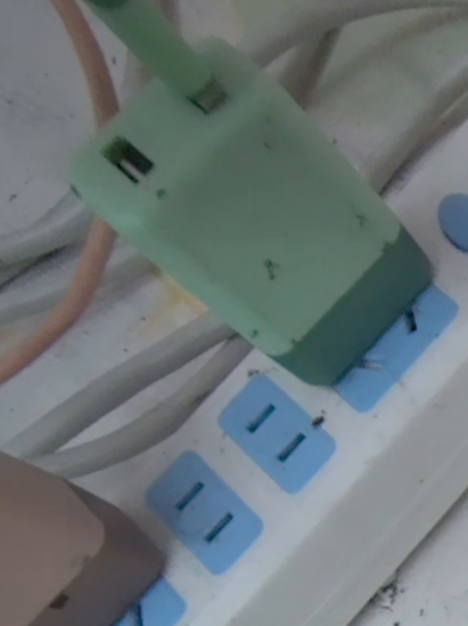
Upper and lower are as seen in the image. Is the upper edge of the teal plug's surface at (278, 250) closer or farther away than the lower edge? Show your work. Normal (right, down, forward): [0.36, 0.35, -0.87]
Result: closer
